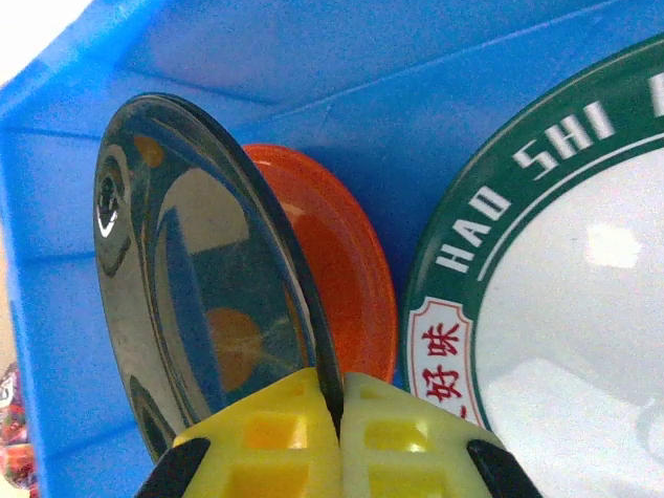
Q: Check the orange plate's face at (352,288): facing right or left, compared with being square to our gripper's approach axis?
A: left
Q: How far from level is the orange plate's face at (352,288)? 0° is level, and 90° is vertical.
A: 5°
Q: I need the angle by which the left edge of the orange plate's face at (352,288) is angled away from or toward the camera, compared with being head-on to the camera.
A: away by 38°
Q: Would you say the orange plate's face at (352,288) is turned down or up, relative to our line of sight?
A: down
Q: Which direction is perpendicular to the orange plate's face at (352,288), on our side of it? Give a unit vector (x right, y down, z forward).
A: [-0.64, 0.10, -0.76]
